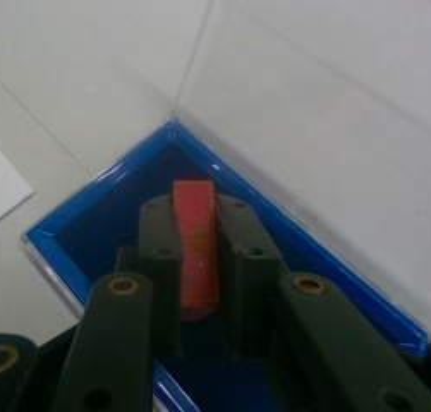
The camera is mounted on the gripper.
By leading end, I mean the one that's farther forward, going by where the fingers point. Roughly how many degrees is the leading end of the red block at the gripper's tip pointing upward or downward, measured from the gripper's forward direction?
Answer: 43° up.
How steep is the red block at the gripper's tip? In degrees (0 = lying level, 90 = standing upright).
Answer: 4°.
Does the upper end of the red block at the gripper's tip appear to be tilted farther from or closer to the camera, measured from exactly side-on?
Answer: Farther.
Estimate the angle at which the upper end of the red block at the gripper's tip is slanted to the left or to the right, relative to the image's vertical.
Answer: 3° left.
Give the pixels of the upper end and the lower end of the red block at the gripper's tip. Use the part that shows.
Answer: (194,180) and (201,320)
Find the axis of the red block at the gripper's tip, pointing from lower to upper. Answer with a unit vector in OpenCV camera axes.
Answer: [-0.07, -0.88, 0.47]
